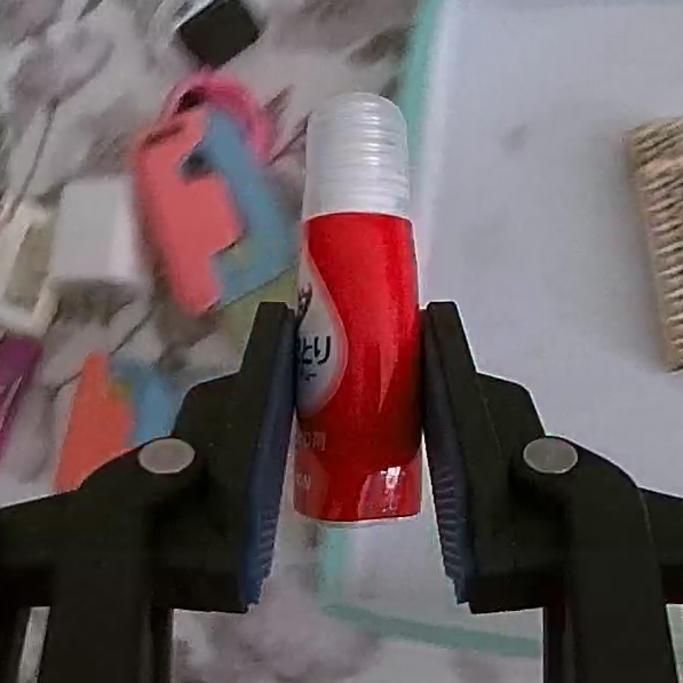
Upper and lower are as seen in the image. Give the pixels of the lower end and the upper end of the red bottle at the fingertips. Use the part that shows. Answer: 361,522 and 355,94
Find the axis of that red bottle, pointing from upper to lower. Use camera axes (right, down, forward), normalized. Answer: x=0.01, y=1.00, z=-0.09
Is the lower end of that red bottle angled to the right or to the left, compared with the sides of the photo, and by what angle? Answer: 1 degree right
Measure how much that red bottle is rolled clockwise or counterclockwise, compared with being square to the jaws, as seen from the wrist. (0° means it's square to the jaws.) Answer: 1 degree CCW
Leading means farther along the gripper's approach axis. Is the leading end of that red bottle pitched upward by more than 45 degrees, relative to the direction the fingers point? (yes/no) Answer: yes
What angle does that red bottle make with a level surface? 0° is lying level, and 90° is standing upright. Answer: 8 degrees
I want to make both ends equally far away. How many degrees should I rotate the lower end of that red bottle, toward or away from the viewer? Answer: turn it 8 degrees away from the viewer
